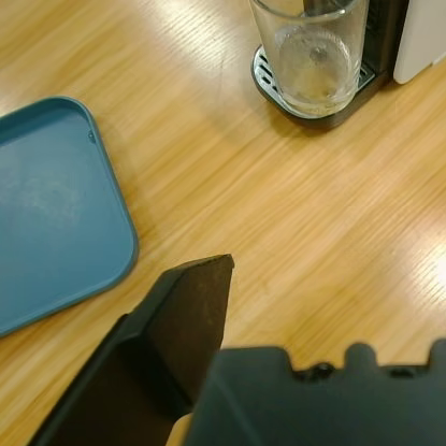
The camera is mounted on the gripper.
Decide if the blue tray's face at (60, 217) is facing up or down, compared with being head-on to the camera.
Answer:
up
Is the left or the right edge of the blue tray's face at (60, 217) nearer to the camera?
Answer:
the right edge
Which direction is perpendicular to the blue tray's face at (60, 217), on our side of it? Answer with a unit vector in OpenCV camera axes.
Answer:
x=-0.29, y=-0.32, z=-0.90
